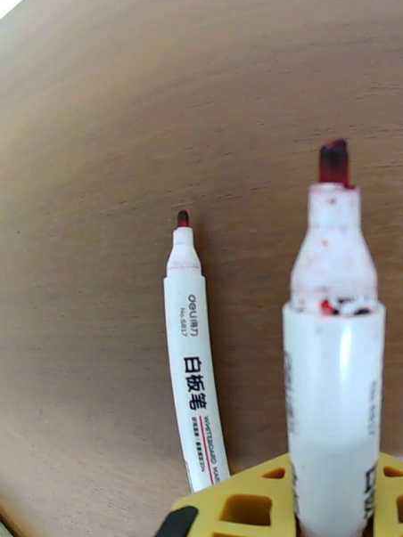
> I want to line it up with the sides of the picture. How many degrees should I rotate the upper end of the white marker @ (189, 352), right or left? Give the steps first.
Ends: upper (184, 210); lower (210, 490)
Result: Turn it 5° right
